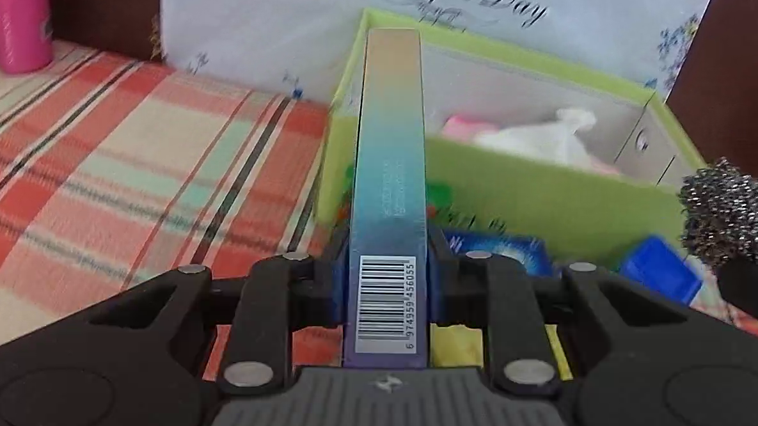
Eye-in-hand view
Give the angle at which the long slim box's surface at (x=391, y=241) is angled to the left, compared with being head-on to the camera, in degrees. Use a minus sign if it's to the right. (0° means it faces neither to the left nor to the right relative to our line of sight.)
-2
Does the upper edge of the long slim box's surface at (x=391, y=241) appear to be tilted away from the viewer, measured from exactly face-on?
yes
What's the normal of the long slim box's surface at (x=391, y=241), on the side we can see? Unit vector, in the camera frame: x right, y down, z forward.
x=0.00, y=-0.61, z=-0.79
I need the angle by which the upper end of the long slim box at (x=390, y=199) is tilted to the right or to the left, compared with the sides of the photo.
to the right by 1 deg
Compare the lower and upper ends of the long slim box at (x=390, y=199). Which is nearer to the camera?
the lower end
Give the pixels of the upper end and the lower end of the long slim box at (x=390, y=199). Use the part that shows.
(x=393, y=28) and (x=388, y=369)
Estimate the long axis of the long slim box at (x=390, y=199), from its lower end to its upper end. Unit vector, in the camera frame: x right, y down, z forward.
x=0.03, y=-0.80, z=0.60
